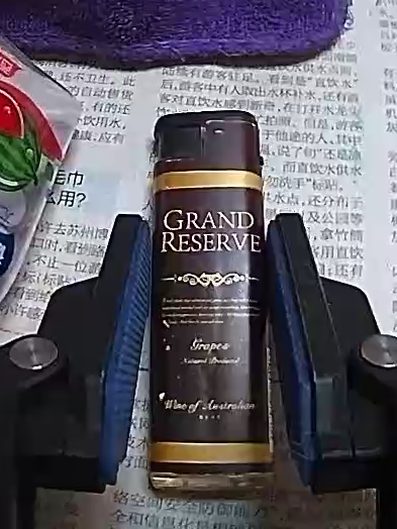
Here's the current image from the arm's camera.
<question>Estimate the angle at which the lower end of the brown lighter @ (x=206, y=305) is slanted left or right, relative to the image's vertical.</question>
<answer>Right by 1 deg.</answer>
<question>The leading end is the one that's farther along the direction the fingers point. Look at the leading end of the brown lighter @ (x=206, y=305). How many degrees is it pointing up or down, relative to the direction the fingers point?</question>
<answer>Up by 41 deg.</answer>
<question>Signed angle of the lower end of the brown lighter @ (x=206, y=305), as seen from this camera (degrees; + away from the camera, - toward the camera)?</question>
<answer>-15</answer>
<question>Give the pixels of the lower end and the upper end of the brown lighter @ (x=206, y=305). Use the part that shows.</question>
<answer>(x=210, y=496) and (x=203, y=111)</answer>
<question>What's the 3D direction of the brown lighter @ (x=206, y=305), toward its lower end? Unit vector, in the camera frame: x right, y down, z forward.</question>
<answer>x=0.01, y=0.96, z=-0.29</answer>
